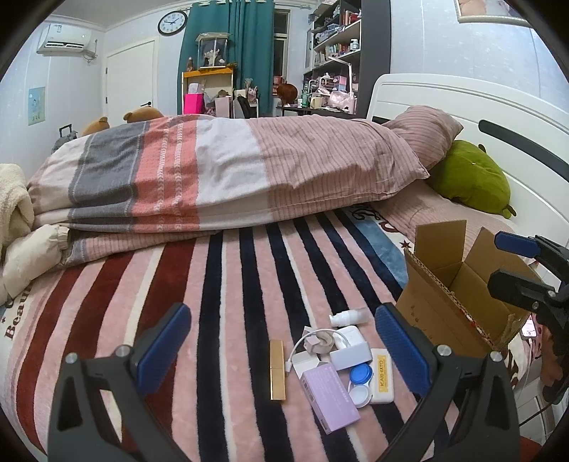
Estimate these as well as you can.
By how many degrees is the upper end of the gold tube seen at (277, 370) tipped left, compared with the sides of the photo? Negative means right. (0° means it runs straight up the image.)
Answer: 2
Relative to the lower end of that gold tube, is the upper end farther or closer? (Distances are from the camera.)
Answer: Farther
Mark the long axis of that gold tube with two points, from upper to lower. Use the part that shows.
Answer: (276, 339) and (278, 401)
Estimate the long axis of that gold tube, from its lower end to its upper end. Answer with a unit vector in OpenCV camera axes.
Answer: [-0.05, -0.53, 0.85]
